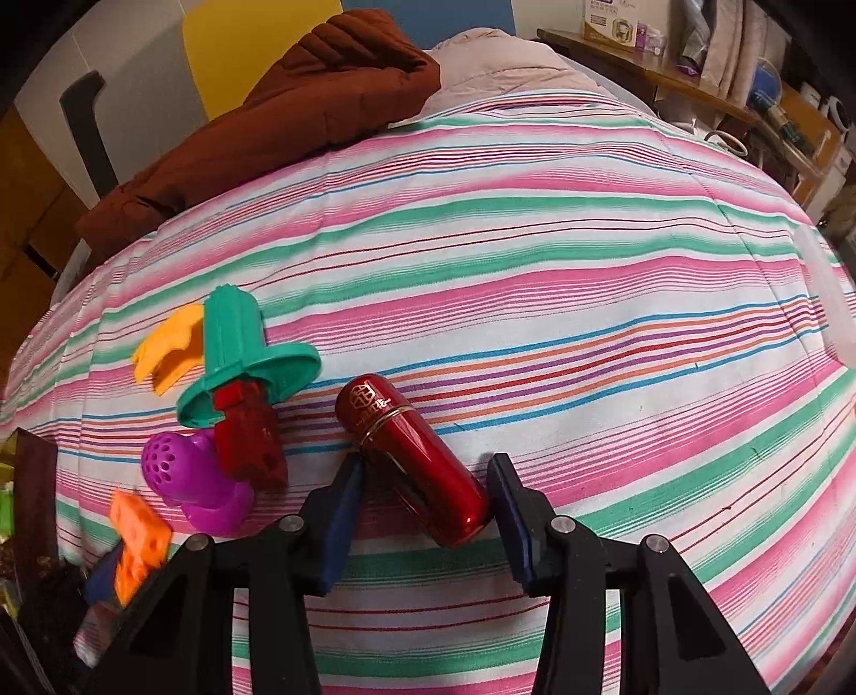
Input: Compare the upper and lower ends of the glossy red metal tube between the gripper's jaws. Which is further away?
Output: upper
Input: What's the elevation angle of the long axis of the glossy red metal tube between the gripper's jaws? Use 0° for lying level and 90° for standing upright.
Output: 1°
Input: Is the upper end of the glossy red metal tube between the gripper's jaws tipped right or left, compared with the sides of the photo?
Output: left
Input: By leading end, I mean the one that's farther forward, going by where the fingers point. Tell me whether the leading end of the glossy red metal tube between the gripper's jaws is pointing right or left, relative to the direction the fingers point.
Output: left
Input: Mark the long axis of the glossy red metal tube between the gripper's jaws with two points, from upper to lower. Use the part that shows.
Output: <354, 378> and <476, 534>
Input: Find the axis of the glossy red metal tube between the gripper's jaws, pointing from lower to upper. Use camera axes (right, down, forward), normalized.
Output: [-0.62, -0.68, 0.40]
